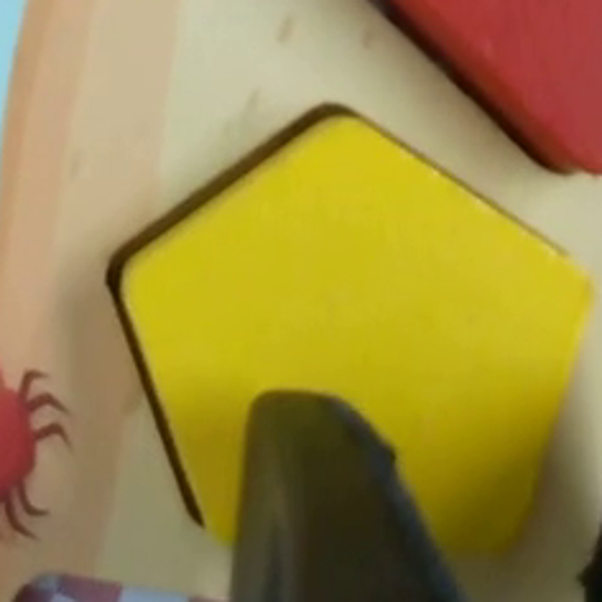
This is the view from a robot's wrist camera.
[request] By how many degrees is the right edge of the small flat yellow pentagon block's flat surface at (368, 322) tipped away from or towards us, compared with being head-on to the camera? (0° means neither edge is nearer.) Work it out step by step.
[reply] Normal (right, down, forward): (0.11, 0.12, -0.99)
Result: 8 degrees away from us
